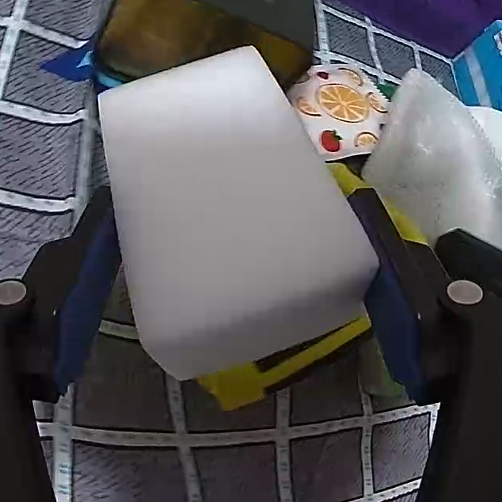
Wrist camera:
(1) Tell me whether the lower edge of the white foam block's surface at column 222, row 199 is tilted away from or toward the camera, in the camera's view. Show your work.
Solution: Normal (right, down, forward): x=-0.08, y=-0.51, z=-0.86
Result: toward
